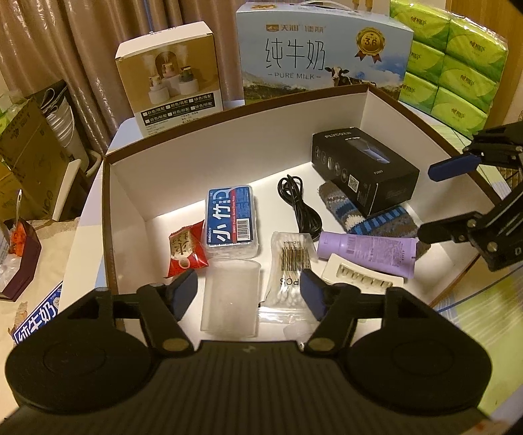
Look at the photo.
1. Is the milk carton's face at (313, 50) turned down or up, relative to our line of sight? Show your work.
Normal (right, down, forward): x=-0.09, y=0.81, z=-0.58
Result: down
